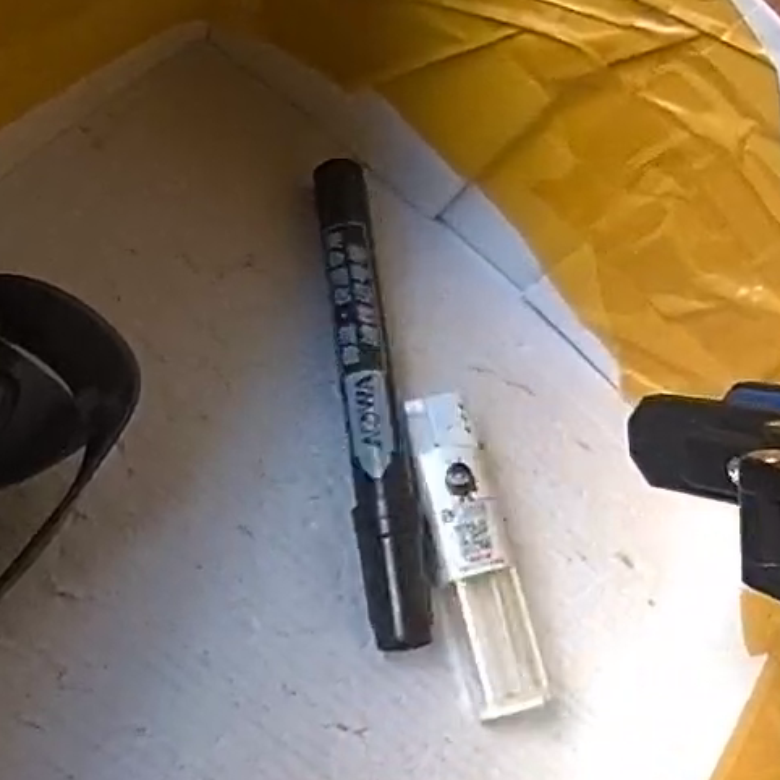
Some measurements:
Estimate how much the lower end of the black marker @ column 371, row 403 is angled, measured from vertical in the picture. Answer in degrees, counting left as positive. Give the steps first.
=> Ends: lower column 407, row 649; upper column 334, row 159
Result: -8
